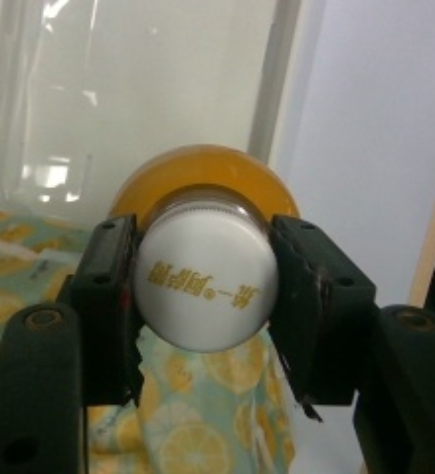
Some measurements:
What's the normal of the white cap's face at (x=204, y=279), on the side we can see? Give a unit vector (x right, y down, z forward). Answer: x=0.07, y=0.23, z=-0.97
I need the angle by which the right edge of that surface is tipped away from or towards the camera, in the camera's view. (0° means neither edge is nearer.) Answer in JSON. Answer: {"direction": "away", "degrees": 2}
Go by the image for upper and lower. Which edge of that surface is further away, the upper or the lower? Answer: the lower edge
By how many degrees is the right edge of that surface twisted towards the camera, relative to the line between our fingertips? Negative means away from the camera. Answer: 3
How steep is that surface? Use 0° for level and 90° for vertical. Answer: 6 deg
